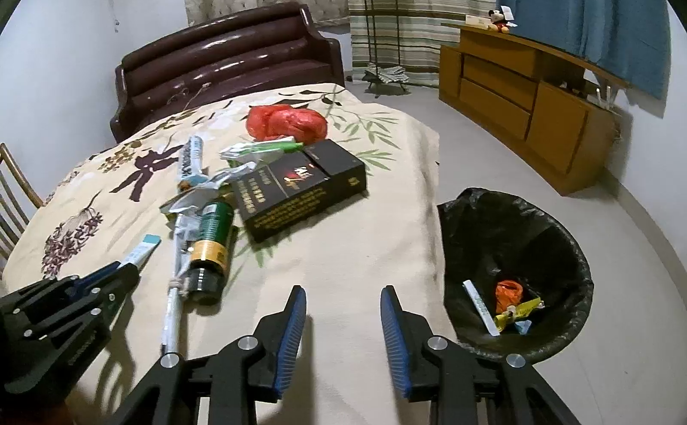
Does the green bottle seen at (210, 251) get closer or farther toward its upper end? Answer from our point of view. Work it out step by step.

Ends: upper (220, 198); lower (203, 304)
Axis, lower to upper (right, down, forward): (-0.11, -0.78, 0.61)
Result: Farther.

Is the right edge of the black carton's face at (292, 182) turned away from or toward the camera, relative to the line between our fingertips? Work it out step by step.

Normal (right, down, forward): (-0.17, -0.72, -0.67)
Line between the fingertips: (1.00, 0.00, 0.00)
Result: Toward.

